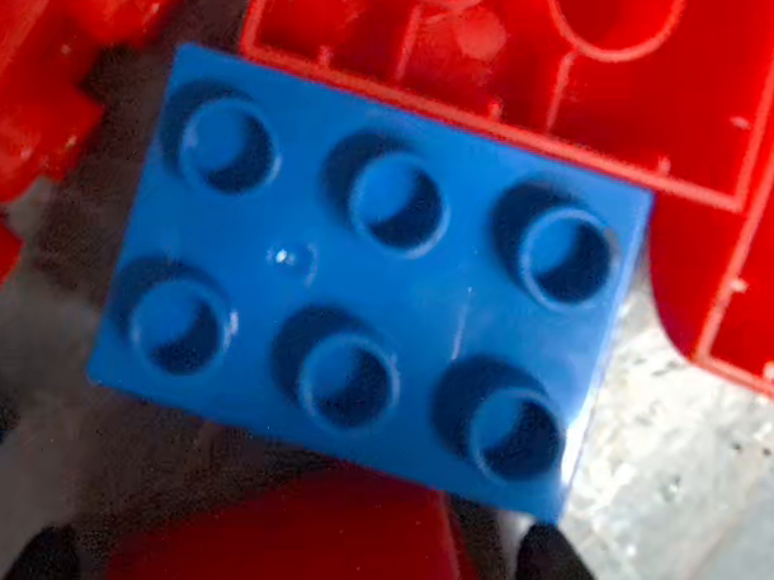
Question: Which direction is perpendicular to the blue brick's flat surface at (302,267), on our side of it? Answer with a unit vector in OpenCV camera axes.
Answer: x=0.09, y=0.23, z=-0.97

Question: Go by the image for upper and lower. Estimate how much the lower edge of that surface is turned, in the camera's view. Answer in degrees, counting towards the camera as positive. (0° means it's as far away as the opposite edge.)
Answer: -12

